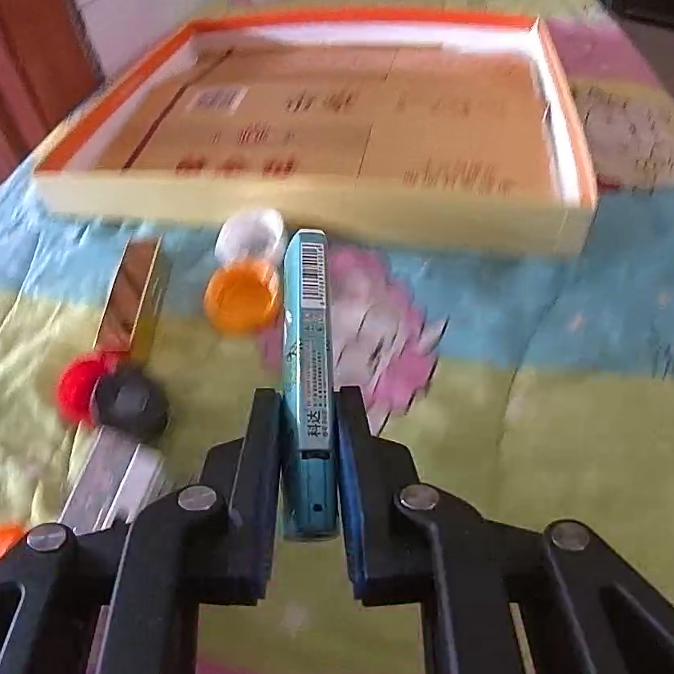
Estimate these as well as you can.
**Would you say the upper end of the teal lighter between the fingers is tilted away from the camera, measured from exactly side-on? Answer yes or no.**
Yes.

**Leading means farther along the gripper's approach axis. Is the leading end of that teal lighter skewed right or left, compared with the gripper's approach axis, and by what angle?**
Left by 2 degrees.

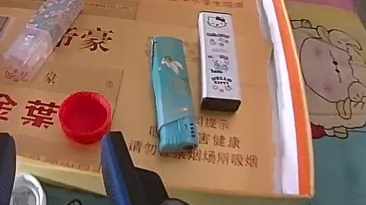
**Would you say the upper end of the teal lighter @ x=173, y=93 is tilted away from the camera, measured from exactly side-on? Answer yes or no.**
Yes.

